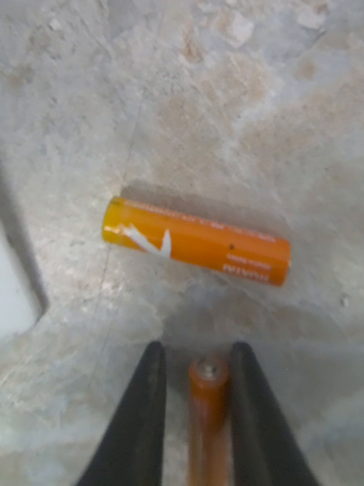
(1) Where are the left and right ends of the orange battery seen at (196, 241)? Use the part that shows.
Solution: (104, 216) and (289, 266)
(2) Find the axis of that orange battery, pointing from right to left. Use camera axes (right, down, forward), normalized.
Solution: x=-0.97, y=-0.25, z=0.04
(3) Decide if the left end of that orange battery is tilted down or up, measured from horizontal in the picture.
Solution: Up.
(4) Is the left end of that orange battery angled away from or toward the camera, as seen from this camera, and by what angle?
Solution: 0°.
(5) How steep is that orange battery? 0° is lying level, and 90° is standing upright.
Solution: 0°.
